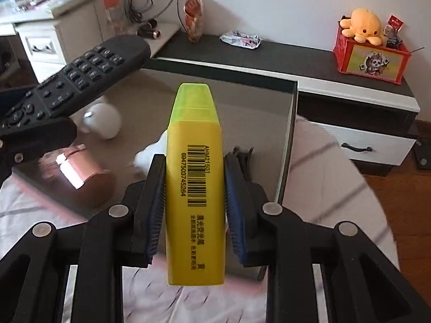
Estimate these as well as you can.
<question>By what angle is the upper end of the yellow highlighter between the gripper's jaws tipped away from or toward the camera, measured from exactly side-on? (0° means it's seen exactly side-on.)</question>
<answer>Away from the camera by 13°.</answer>
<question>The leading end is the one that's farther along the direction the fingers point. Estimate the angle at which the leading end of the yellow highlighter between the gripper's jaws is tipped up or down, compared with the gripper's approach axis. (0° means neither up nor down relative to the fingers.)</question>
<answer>Up by 44°.</answer>
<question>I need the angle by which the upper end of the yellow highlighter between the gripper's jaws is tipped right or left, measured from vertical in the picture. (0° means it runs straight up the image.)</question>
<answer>0°.</answer>
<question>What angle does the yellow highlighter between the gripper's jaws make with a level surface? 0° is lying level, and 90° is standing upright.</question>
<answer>20°.</answer>
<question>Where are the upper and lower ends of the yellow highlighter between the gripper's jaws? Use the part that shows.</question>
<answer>(x=195, y=83) and (x=194, y=285)</answer>
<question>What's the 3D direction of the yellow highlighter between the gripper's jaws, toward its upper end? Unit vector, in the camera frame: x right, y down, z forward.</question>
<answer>x=-0.03, y=-0.96, z=0.29</answer>
